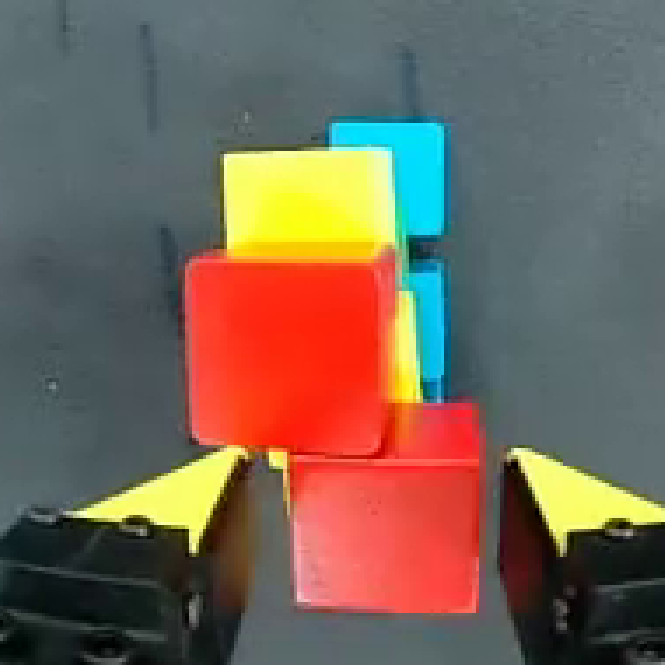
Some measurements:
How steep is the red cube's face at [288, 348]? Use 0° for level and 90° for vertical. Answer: 1°
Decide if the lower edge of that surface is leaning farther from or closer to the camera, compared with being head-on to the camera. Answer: farther from the camera
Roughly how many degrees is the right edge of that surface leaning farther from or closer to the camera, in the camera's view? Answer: 12° closer to the camera
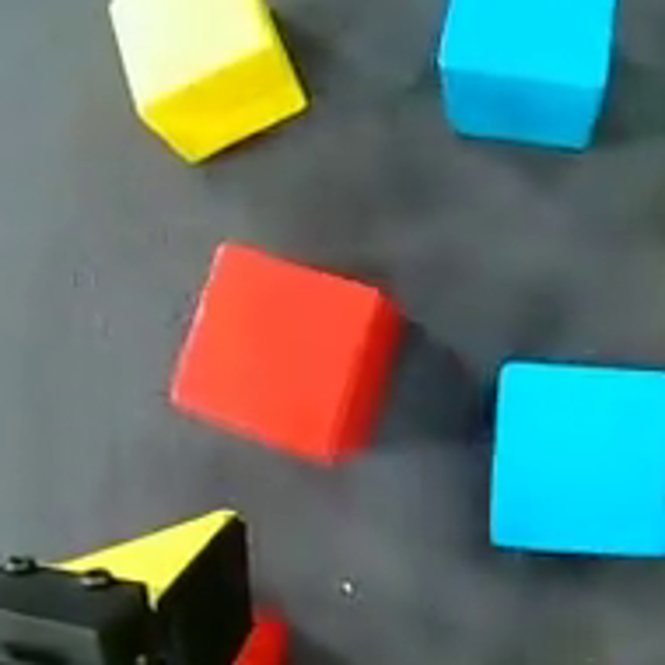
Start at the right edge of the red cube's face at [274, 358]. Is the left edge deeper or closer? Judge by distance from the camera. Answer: deeper
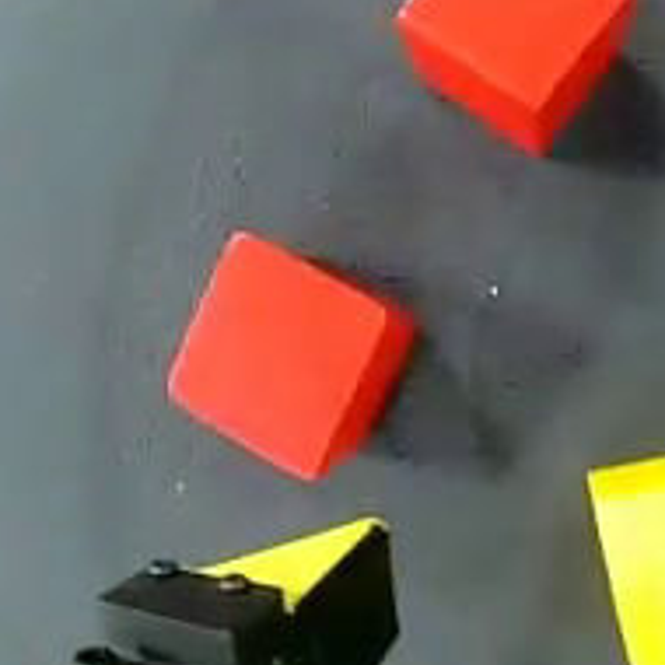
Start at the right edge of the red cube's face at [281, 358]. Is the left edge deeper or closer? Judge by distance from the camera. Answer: deeper
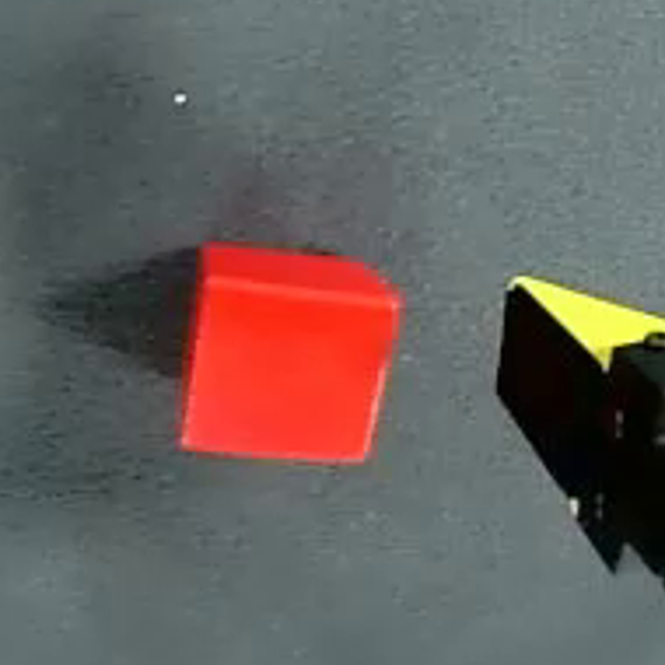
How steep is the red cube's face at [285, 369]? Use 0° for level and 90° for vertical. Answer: 0°
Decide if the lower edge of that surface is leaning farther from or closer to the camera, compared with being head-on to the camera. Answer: farther from the camera
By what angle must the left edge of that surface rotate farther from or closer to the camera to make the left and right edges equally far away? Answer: turn it 8° farther from the camera
